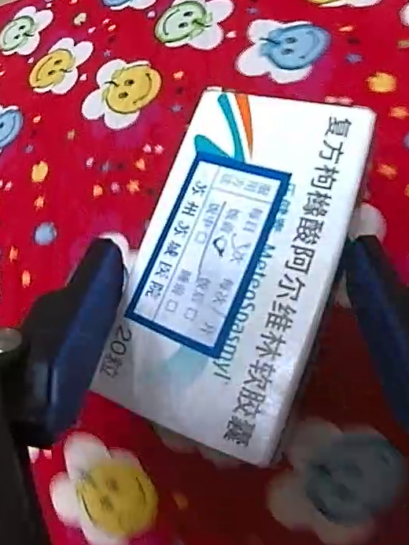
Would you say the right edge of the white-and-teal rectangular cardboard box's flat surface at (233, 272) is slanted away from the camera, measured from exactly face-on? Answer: nope
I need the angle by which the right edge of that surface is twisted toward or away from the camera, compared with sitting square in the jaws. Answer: toward by 20 deg
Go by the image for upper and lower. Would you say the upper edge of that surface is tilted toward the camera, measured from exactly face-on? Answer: nope
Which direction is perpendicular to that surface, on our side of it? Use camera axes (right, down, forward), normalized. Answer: [-0.39, -0.17, -0.90]
